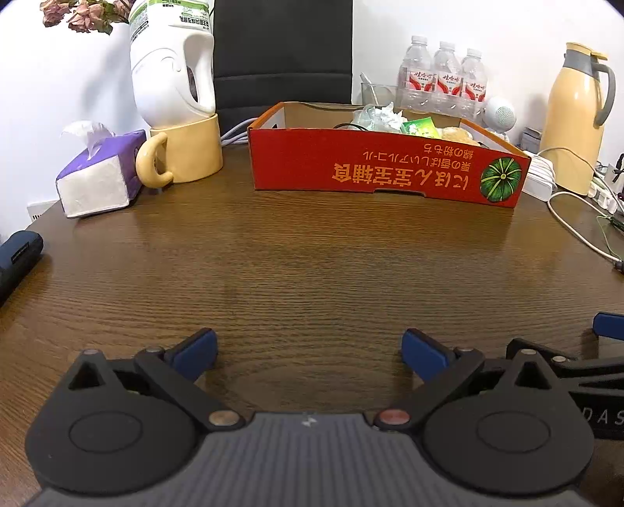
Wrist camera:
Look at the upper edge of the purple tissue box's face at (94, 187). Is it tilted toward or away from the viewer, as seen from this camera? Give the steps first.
Normal (right, down, forward): (0.26, 0.58, -0.77)
Result: toward
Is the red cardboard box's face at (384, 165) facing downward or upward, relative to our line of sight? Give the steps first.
Normal (right, down, forward): (-0.06, 0.63, -0.77)
Result: down
